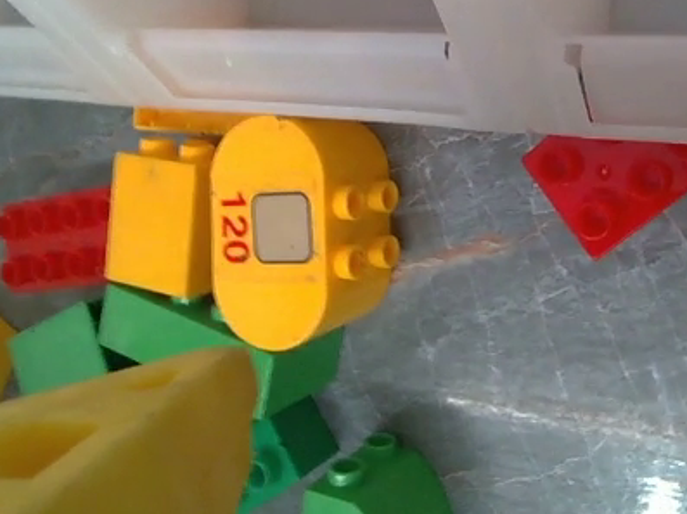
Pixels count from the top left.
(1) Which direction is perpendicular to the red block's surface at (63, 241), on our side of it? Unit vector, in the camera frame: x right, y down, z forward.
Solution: (-0.60, 0.18, -0.78)
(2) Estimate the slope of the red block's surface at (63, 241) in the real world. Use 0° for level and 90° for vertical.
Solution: 1°.
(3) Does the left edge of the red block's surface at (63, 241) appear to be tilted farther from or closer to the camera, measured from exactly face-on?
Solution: Farther.
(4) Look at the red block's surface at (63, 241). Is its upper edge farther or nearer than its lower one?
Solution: Nearer.
